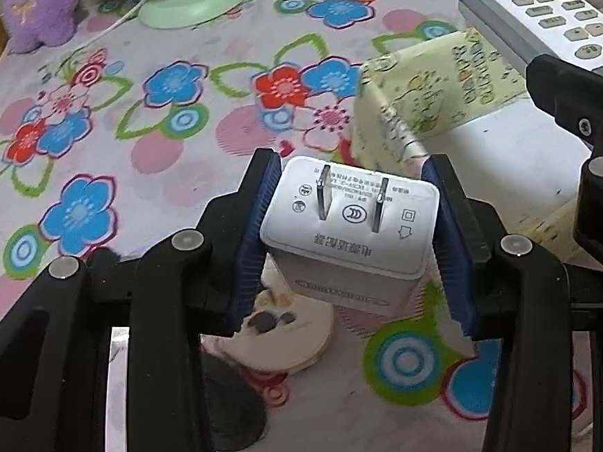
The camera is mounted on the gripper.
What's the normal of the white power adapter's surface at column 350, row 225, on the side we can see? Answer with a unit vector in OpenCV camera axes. [-0.08, -0.37, -0.93]
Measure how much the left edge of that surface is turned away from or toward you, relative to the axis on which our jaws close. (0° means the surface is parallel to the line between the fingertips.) 0 degrees.
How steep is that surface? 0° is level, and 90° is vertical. 11 degrees.
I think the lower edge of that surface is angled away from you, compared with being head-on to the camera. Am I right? No.
